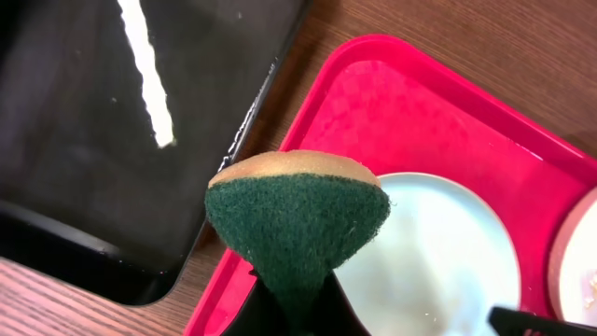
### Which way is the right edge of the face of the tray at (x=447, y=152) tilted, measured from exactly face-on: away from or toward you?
Away.

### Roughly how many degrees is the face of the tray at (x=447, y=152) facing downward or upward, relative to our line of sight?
2 degrees up.

